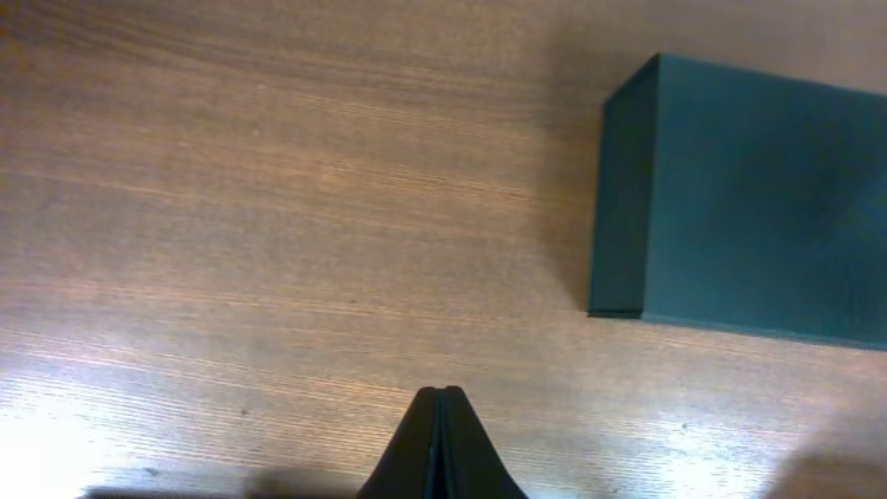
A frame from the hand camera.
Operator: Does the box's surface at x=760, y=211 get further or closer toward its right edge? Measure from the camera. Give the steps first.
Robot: Normal (right, down, forward): (0.13, -0.11, -0.99)
Result: Further.
